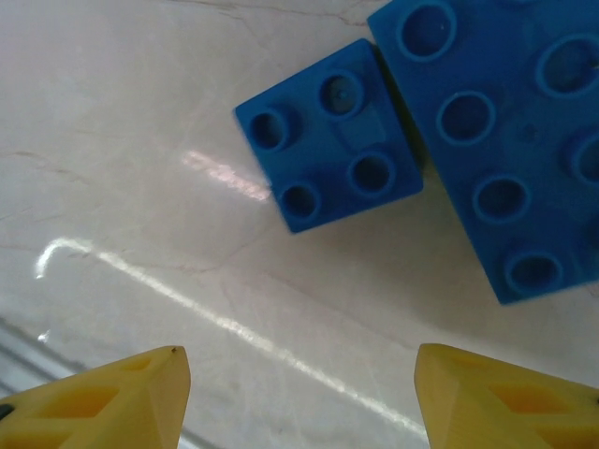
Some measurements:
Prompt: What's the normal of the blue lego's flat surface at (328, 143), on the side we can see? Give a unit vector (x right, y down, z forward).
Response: [-0.29, 0.30, -0.91]

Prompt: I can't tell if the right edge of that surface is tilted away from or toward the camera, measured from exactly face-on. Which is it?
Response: toward

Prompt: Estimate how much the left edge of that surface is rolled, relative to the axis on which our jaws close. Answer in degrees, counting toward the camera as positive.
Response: -17

